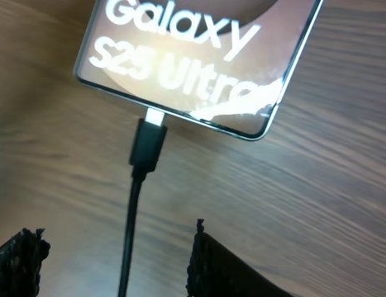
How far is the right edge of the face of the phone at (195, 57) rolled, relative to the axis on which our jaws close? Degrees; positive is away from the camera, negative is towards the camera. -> -19
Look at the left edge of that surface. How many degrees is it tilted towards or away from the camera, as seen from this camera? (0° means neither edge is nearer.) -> Away by 5°.
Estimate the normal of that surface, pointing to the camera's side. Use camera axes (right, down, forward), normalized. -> (-0.07, 0.00, -1.00)
